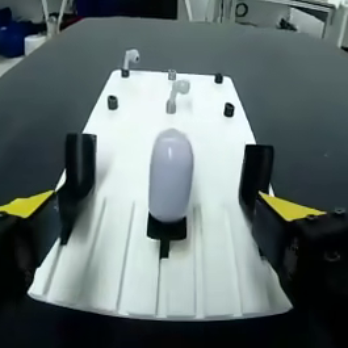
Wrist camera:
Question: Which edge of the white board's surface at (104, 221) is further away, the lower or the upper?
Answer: The upper edge

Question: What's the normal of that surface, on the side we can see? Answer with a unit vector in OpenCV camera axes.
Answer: [0.07, -0.72, -0.69]

